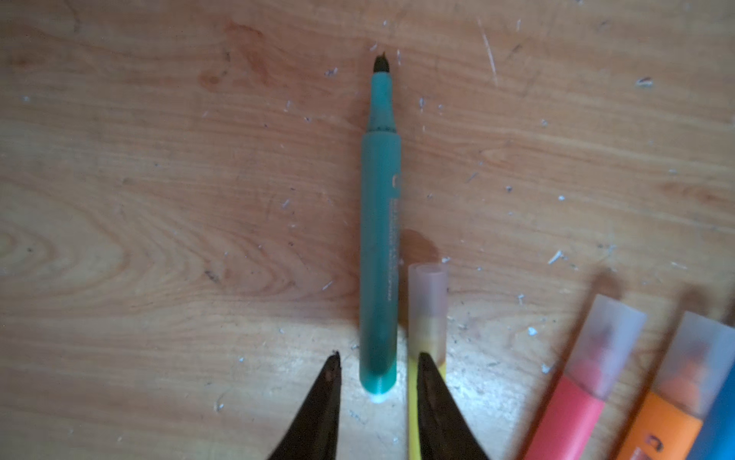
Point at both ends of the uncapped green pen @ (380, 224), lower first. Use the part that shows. (379, 395) and (381, 55)
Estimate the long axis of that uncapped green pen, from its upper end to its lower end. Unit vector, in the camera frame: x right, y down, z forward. (0.00, 1.00, 0.10)
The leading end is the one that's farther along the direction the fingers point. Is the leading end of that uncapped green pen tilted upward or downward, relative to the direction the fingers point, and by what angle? Upward by 67°
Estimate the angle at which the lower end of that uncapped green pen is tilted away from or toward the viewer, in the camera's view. Away from the viewer by 6°
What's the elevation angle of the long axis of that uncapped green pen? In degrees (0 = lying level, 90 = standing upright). 3°
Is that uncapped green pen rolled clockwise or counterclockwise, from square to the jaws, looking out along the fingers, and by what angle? 0°
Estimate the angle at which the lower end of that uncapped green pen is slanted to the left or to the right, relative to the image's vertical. 0°
